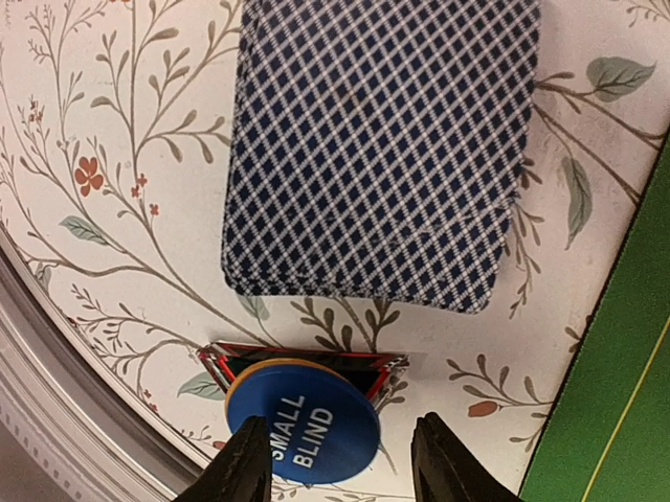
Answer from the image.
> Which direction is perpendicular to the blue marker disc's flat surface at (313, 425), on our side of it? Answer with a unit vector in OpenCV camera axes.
[-0.12, 0.23, -0.97]
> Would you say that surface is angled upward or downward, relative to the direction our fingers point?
Up
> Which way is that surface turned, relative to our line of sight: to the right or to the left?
Left
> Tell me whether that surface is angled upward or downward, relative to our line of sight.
Down
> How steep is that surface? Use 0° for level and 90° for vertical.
2°
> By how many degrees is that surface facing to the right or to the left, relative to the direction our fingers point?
7° left
